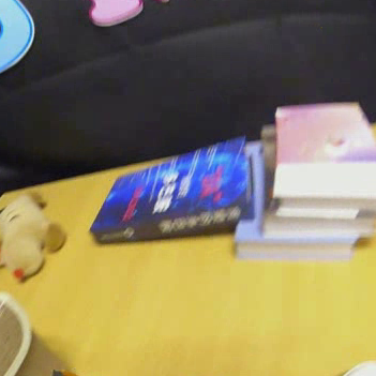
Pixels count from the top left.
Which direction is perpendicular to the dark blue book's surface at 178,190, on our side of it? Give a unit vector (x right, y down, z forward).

[-0.39, -0.77, -0.50]

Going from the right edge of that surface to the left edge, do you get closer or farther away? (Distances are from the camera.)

Farther away

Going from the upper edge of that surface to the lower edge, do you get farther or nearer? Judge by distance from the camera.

Nearer

